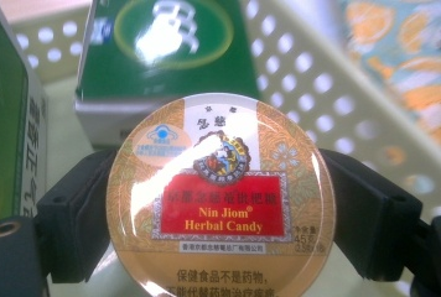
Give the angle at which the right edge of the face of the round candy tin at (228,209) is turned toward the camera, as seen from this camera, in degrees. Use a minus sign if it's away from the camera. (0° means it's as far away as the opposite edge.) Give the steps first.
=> Normal (right, down, forward): x=0.11, y=-0.27, z=-0.96
Result: -8
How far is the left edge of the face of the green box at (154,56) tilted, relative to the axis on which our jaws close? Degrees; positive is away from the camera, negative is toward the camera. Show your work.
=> Normal (right, down, forward): x=0.17, y=-0.46, z=-0.87
Line between the fingertips: x=0.99, y=0.00, z=0.12
Result: -4
